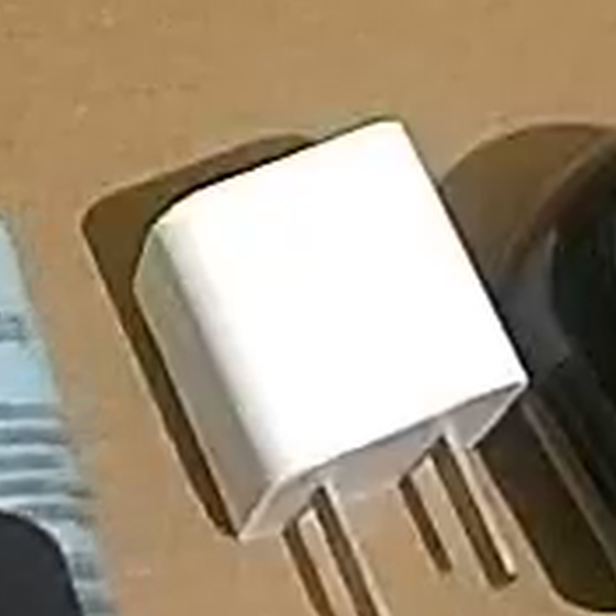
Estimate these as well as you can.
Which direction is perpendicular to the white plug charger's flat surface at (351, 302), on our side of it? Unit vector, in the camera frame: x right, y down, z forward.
x=0.19, y=-0.27, z=-0.94
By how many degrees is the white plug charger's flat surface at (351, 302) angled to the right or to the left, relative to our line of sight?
12° to the right.
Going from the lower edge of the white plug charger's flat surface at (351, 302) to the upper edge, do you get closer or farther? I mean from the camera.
Farther.
